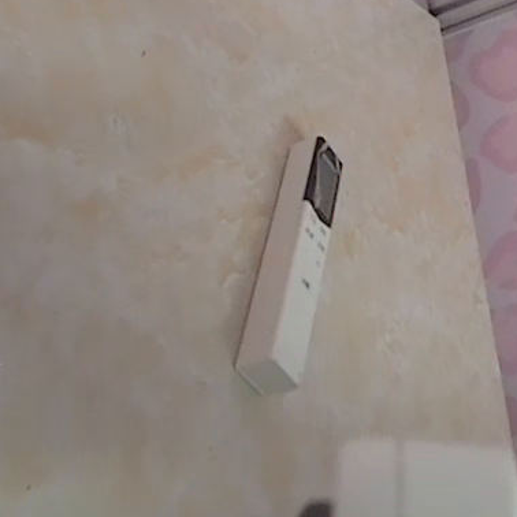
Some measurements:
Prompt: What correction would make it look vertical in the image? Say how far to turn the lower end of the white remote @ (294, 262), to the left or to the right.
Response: turn it to the right by 13°

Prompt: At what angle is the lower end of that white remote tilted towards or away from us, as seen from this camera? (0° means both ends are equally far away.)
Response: towards us by 37°

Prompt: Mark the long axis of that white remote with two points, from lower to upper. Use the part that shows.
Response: (263, 393) and (322, 139)

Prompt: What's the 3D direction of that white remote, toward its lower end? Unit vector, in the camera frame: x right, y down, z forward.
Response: (-0.21, 0.78, -0.58)

